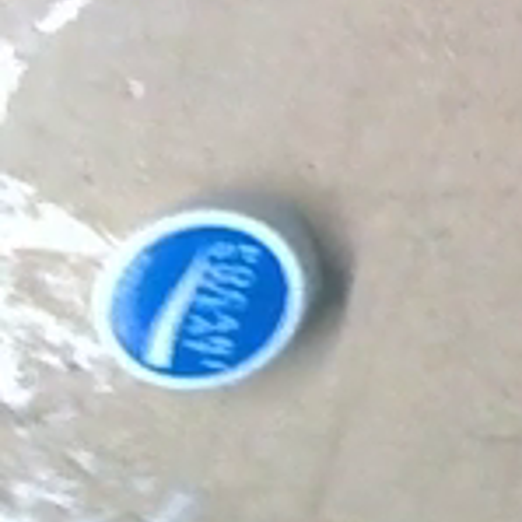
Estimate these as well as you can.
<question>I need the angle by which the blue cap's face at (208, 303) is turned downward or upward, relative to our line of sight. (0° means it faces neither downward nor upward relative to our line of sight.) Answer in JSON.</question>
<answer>{"direction": "down", "degrees": 12}</answer>
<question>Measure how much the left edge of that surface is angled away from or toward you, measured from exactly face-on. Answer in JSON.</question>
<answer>{"direction": "away", "degrees": 8}</answer>
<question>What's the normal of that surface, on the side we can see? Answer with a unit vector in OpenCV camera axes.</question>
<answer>[-0.11, 0.18, -0.98]</answer>
